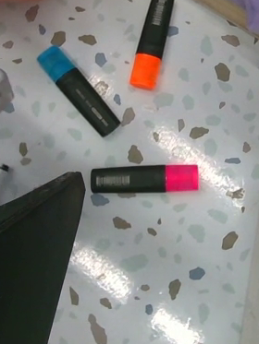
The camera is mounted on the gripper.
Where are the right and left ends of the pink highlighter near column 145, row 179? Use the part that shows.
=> column 198, row 177 and column 90, row 182
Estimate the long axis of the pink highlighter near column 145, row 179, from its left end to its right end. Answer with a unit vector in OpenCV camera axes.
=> [0.99, -0.04, -0.14]
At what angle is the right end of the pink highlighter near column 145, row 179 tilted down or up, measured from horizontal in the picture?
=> Up by 3°
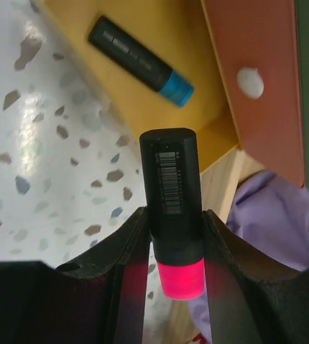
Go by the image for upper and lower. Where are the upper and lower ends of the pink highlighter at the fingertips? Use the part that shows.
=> column 166, row 128 and column 182, row 300
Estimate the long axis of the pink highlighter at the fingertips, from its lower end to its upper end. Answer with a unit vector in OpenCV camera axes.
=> [-0.11, -0.95, -0.30]
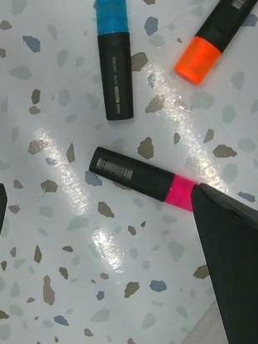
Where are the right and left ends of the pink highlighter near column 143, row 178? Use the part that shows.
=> column 196, row 200 and column 92, row 157
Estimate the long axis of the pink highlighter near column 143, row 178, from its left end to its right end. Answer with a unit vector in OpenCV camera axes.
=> [0.93, 0.38, 0.00]
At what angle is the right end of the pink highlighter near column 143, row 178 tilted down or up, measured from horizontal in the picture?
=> Down by 22°
